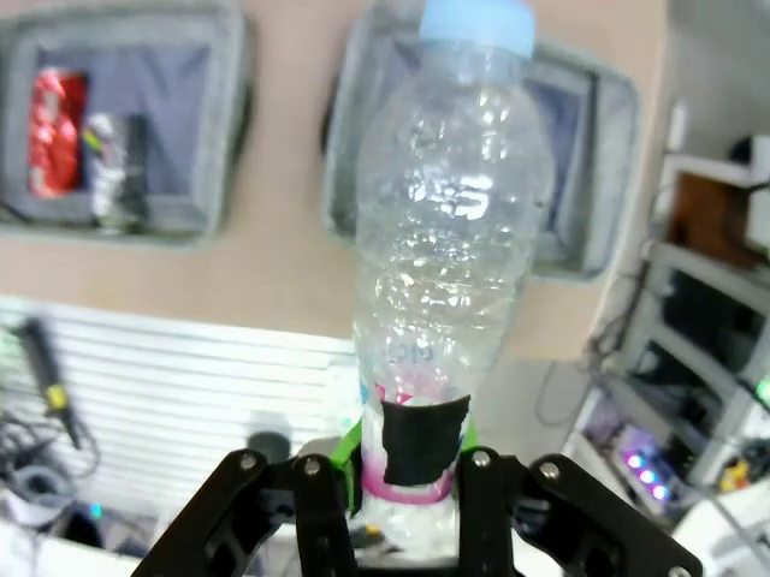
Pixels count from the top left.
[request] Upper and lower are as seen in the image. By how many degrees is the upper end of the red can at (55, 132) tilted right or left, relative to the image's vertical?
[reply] right by 5°
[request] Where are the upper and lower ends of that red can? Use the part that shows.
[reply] (63, 67) and (52, 197)
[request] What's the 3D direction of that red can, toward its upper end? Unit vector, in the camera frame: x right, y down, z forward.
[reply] [0.14, -0.95, -0.27]
